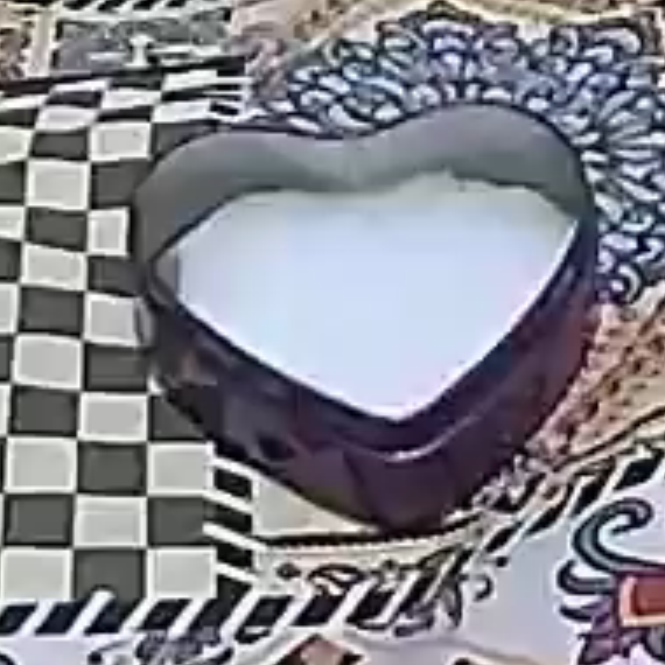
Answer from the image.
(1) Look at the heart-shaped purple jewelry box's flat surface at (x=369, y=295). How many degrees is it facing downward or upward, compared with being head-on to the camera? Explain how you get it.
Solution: Normal (right, down, forward): x=-0.08, y=-0.65, z=-0.76
Result: 42° upward
